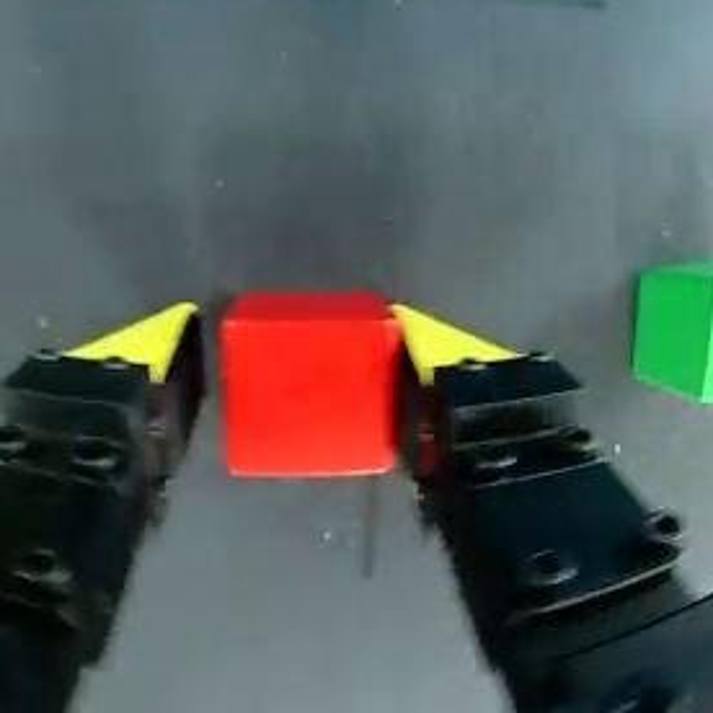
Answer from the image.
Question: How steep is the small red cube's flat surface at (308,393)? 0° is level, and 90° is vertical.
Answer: 2°

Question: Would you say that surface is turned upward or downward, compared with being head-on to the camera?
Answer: Downward

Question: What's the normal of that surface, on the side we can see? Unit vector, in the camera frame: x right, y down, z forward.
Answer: (0.12, 0.28, -0.95)

